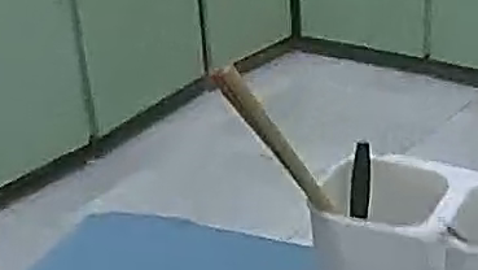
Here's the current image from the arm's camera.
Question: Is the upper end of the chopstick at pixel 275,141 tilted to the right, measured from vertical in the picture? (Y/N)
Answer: N

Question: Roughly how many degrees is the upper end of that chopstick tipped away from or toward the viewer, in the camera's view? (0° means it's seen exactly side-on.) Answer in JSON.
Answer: {"direction": "toward", "degrees": 31}

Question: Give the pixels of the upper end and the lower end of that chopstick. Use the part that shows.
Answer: 217,67 and 333,215

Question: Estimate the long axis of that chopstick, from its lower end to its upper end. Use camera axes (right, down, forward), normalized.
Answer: x=-0.55, y=-0.68, z=-0.48

